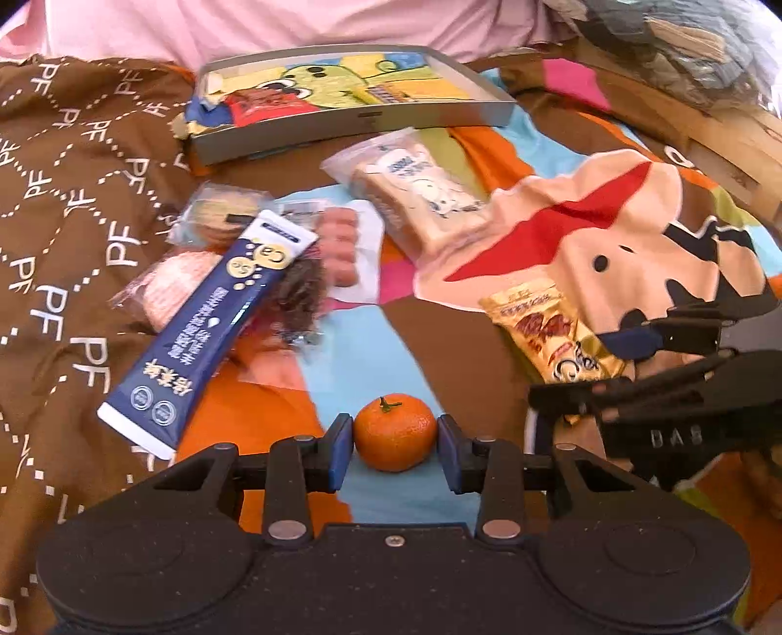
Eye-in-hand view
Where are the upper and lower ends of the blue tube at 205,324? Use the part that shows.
294,215 and 130,442
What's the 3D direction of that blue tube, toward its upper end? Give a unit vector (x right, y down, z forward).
(0.30, -0.71, 0.64)
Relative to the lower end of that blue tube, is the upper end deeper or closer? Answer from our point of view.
Deeper.
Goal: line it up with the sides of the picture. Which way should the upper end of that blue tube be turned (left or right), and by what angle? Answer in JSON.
{"turn": "left", "degrees": 36}
